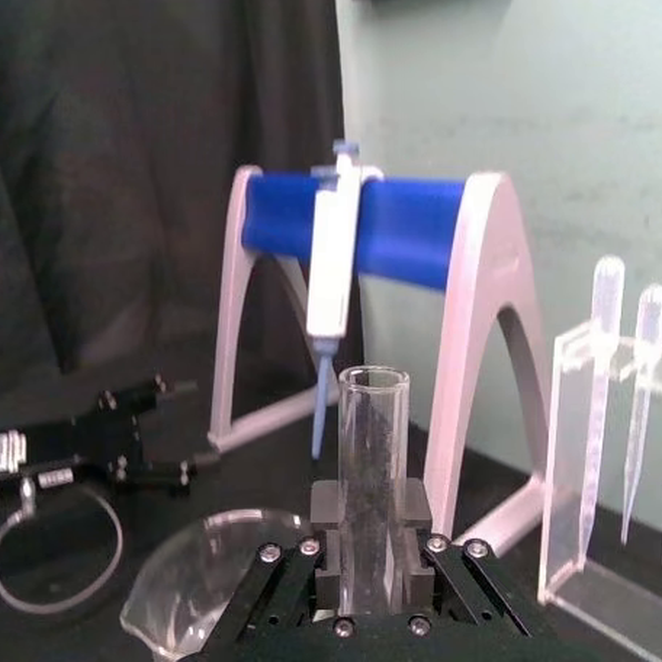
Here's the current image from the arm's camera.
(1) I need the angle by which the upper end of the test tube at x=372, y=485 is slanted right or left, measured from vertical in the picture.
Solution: right by 3 degrees
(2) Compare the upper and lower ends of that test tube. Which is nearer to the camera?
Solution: upper
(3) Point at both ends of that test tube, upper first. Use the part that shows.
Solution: x=378, y=366 and x=366, y=616
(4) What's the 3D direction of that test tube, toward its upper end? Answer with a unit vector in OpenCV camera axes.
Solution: (0.03, -0.98, -0.17)
